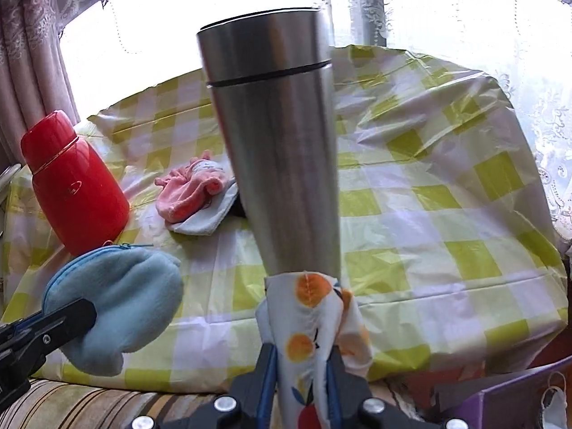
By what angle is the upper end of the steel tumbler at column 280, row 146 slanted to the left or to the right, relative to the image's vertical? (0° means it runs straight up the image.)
12 deg left
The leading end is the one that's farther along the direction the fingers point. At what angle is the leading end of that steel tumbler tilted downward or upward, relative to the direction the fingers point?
52 deg down
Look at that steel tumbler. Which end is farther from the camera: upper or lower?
lower
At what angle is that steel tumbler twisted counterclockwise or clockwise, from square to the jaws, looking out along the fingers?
11 deg CCW
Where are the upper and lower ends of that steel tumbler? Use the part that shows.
column 251, row 13 and column 309, row 283
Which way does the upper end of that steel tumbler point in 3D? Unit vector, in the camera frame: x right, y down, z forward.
x=-0.18, y=-0.76, z=-0.62
